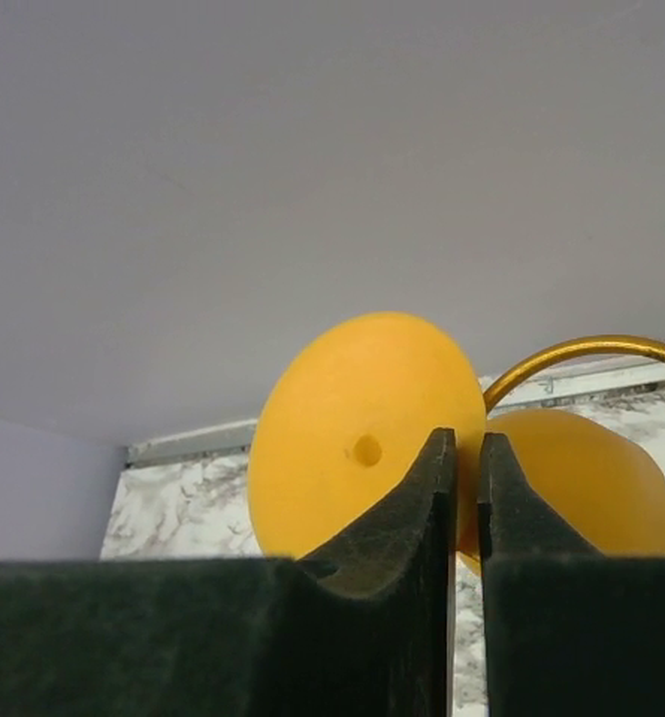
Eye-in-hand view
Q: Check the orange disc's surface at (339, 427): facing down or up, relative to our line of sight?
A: up
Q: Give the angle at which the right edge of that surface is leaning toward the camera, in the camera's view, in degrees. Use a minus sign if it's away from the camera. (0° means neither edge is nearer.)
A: 34
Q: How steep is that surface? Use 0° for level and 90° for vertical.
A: 13 degrees
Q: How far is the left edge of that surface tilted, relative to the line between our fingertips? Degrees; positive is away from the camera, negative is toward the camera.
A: 19
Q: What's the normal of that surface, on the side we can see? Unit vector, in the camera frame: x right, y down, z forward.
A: (-0.55, -0.29, -0.78)
